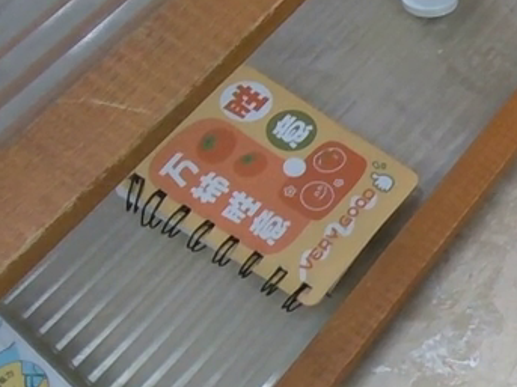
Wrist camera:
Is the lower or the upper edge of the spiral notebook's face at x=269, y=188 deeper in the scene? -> upper
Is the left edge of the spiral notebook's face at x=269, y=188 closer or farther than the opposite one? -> farther
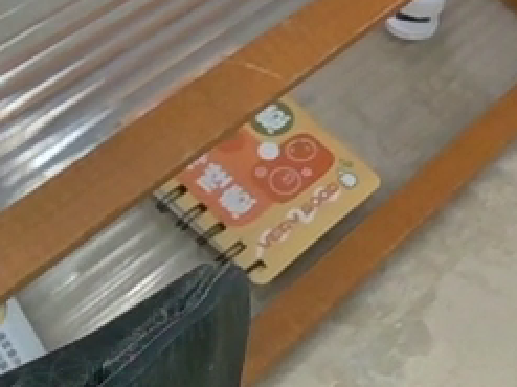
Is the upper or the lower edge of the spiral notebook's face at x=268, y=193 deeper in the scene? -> upper
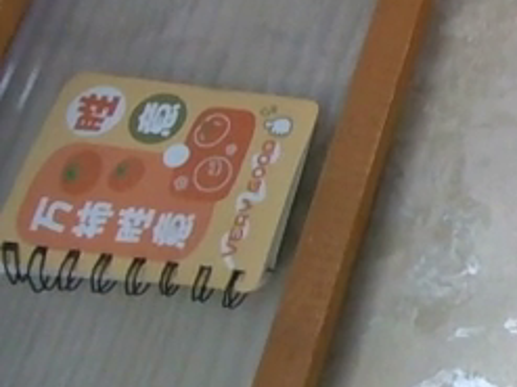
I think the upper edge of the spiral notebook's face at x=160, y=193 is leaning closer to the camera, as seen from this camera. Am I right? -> nope
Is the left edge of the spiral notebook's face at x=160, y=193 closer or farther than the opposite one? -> farther
